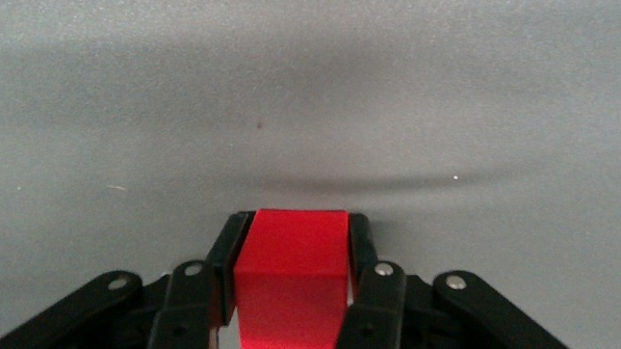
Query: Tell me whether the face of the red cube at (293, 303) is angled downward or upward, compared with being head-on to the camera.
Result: downward
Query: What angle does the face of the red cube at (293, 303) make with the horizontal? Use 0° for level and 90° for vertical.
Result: 2 deg
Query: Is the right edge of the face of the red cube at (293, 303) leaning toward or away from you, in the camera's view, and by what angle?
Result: toward me by 5 deg
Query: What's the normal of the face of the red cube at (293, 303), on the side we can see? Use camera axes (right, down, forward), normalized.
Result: (-0.03, 0.38, -0.93)
